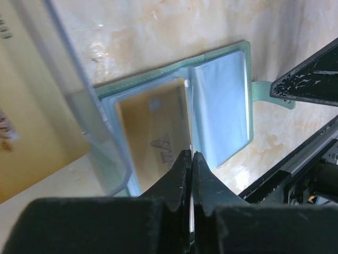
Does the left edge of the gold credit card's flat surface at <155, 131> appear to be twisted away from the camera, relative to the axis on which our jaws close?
no
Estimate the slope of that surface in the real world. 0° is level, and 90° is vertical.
1 degree
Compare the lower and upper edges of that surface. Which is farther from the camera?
the lower edge
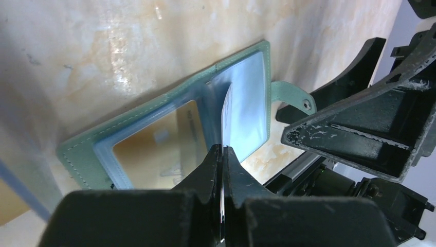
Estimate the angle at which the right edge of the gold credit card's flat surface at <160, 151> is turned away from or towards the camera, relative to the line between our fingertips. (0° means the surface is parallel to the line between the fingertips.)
away from the camera by 45 degrees
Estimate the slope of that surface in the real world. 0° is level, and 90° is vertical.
1 degree
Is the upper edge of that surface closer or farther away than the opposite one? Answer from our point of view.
closer
